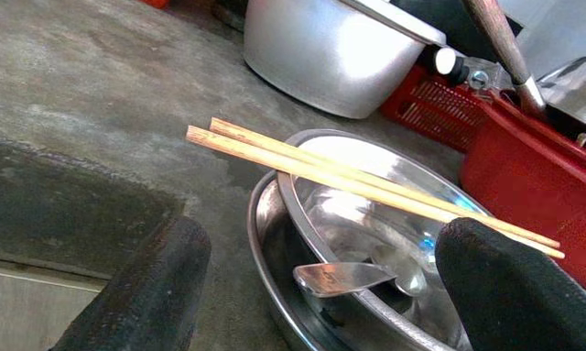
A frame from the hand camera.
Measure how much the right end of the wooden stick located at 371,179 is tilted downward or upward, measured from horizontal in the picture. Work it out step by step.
Ends: right 559,245; left 210,123
Result: down by 19 deg

